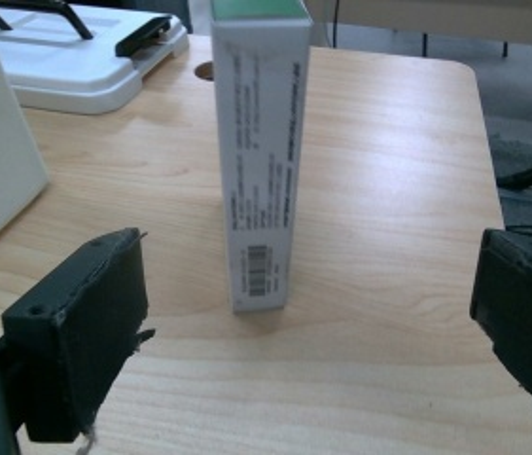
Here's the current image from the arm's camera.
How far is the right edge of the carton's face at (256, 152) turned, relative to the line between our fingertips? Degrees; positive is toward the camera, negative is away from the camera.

-8

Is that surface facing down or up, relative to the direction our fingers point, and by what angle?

28° down

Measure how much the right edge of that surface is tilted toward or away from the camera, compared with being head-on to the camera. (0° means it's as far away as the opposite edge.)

7° away

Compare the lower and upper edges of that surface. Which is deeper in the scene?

Lower

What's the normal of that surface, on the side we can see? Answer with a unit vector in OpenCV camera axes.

[0.12, 0.70, -0.71]

